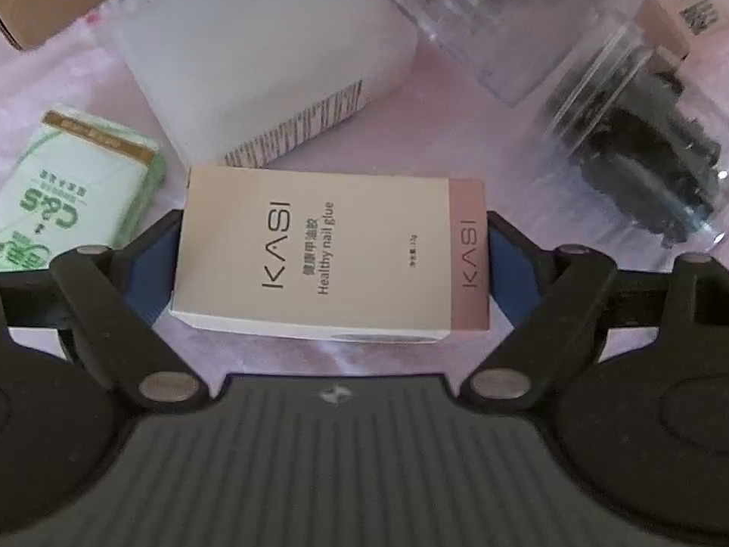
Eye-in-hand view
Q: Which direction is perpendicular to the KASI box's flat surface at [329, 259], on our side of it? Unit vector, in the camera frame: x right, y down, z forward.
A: (0.08, -0.26, -0.96)
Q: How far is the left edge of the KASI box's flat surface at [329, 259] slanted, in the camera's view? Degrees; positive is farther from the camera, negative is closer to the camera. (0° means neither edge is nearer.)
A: -2
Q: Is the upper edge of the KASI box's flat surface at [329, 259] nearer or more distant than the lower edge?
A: More distant.
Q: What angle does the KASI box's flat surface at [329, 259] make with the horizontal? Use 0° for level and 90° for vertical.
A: 1 deg.
